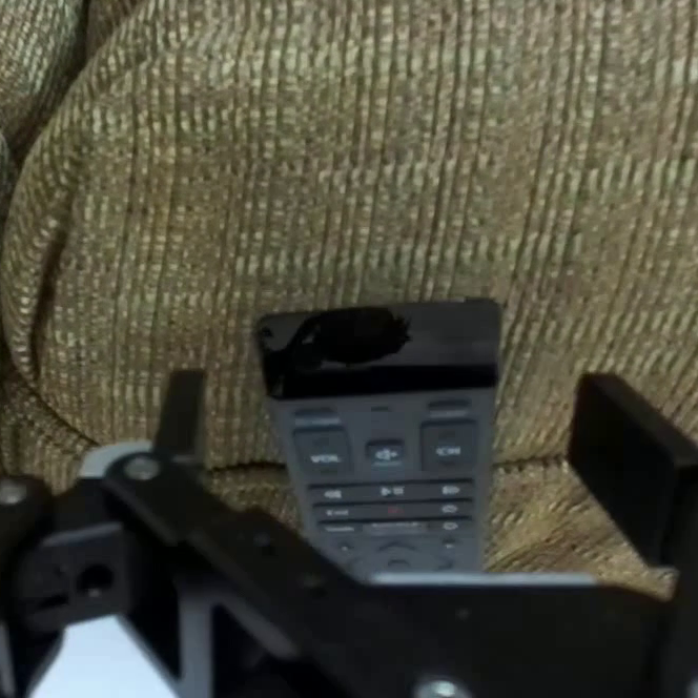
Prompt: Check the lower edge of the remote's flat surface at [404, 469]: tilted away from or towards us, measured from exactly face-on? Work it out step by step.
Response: Normal (right, down, forward): x=-0.02, y=0.74, z=-0.67
Result: Away.

